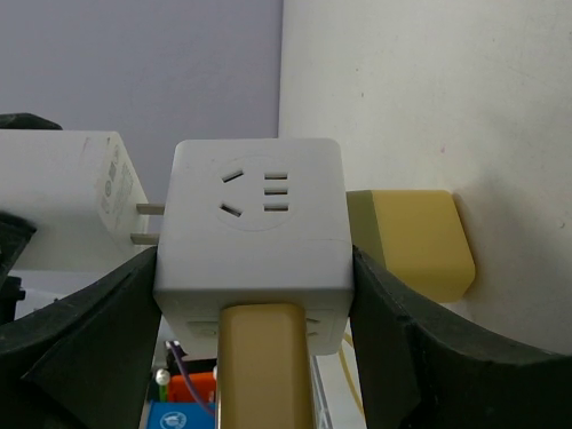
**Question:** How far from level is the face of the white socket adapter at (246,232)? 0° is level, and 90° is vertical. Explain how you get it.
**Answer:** Normal (right, down, forward): x=0.05, y=-0.56, z=-0.83
Up: x=-0.99, y=0.01, z=-0.12
Result: 87°

